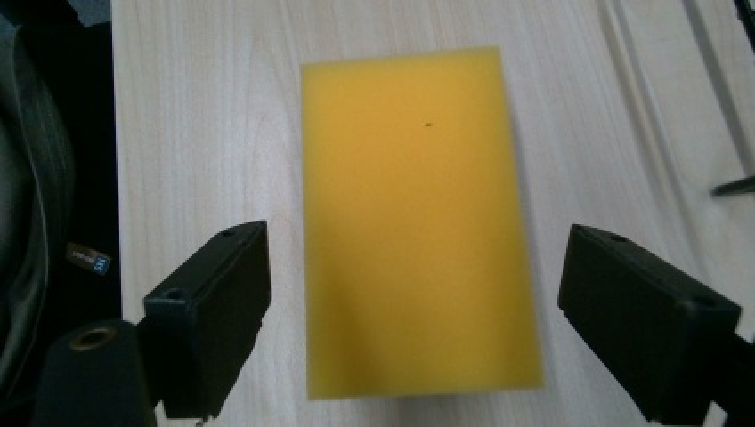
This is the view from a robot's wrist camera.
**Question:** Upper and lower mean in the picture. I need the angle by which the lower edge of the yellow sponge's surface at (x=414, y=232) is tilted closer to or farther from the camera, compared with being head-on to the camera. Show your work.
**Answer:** Normal (right, down, forward): (-0.08, -0.18, -0.98)
Result: Closer by 8°

